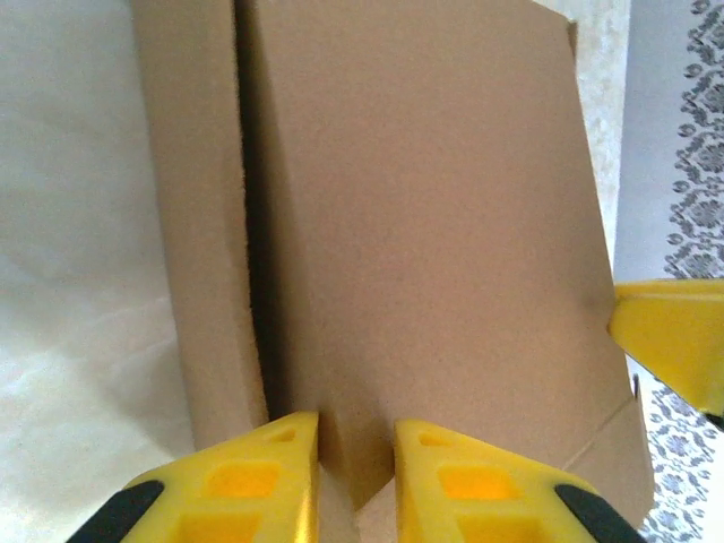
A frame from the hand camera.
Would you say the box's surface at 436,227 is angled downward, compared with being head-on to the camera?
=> Nope
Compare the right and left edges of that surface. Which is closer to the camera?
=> Left
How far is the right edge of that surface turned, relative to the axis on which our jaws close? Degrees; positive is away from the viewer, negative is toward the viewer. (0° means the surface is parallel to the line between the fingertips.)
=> 39
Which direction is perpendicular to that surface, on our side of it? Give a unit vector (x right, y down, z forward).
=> x=0.64, y=-0.08, z=-0.76
